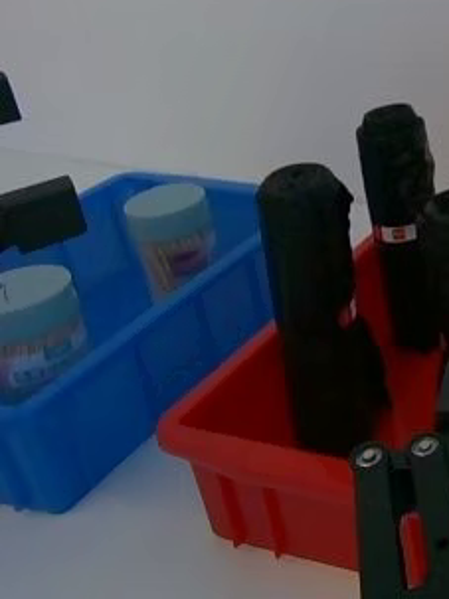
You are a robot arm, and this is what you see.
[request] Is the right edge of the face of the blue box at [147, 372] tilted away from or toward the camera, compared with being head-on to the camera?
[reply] away
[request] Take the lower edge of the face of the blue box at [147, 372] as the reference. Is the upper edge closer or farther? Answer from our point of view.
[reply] closer
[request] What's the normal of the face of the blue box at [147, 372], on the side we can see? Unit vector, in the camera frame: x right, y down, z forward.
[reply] (0.77, 0.23, -0.59)
